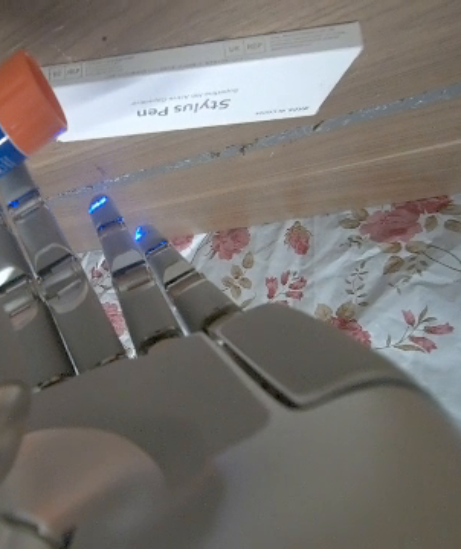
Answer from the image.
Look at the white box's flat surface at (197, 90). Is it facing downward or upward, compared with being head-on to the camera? Downward.
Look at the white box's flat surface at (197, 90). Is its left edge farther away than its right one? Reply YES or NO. NO
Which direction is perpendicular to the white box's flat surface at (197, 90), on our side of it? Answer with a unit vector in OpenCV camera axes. [0.07, 0.98, -0.19]
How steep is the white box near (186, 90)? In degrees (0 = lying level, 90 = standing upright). 0 degrees.
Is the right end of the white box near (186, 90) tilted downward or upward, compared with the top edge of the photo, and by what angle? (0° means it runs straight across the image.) Upward by 7 degrees.
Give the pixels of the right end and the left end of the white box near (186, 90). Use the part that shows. (357, 69) and (48, 106)
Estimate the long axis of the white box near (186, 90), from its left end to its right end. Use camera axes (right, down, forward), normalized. [0.97, -0.04, 0.22]
